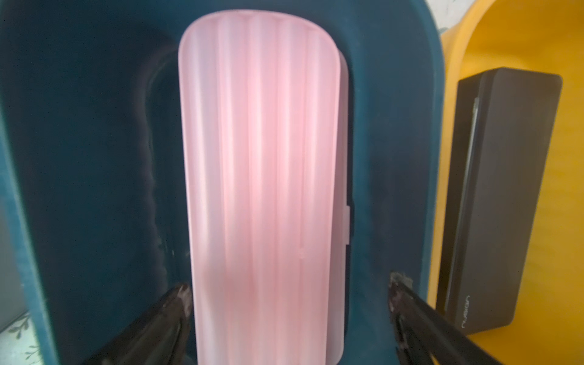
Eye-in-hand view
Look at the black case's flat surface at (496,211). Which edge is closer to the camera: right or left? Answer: left
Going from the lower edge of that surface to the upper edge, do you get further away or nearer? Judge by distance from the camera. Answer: nearer
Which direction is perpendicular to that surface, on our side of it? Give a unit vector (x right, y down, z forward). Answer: [0.24, 0.18, -0.95]
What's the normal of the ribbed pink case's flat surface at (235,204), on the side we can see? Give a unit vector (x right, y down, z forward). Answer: [0.18, 0.18, -0.97]
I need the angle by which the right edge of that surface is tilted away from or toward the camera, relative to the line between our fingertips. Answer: away by 10 deg
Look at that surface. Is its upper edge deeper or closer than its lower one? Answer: closer
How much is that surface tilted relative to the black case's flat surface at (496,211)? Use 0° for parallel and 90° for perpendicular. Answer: 4 deg
